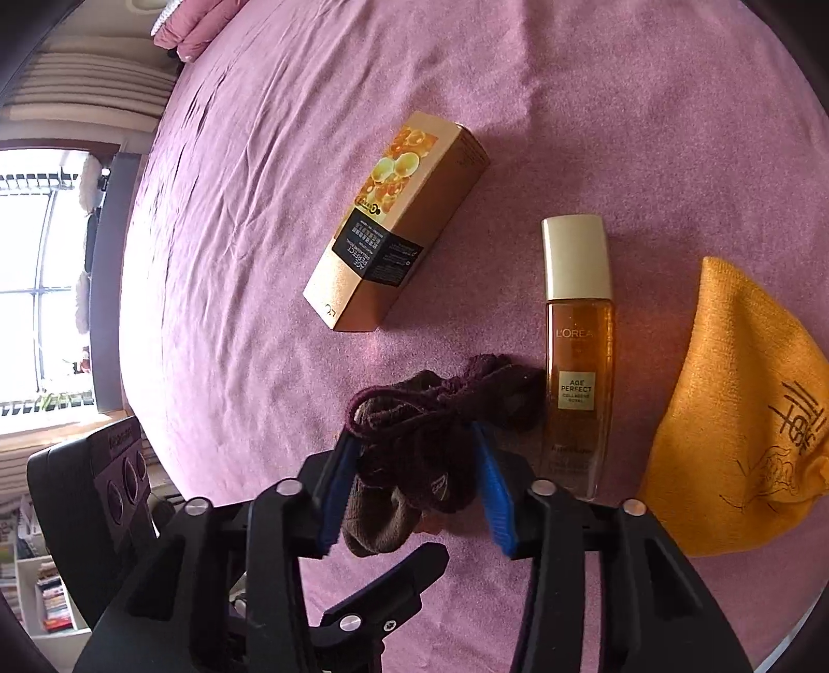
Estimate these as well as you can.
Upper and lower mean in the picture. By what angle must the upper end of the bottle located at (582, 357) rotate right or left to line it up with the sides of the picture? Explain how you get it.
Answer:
Ends: upper (572, 215); lower (568, 498)
Result: turn it left by 1°
